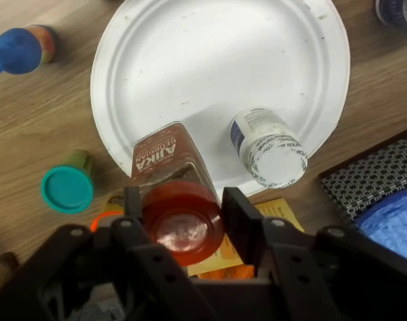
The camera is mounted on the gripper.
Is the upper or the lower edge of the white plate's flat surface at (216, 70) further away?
the lower edge
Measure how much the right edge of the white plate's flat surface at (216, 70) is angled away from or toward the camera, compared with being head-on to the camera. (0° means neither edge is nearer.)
away from the camera by 9°
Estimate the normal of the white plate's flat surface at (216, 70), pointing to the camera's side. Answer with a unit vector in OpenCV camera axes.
[0.12, 0.45, -0.89]
